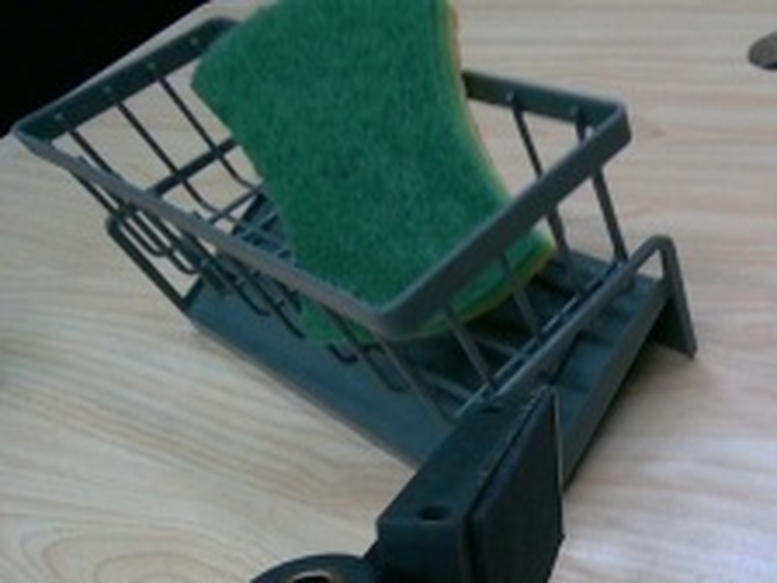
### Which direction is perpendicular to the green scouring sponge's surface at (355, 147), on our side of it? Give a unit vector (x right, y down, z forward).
x=-0.42, y=-0.04, z=-0.91

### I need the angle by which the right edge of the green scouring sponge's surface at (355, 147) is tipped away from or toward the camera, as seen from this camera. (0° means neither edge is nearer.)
Toward by 27 degrees.

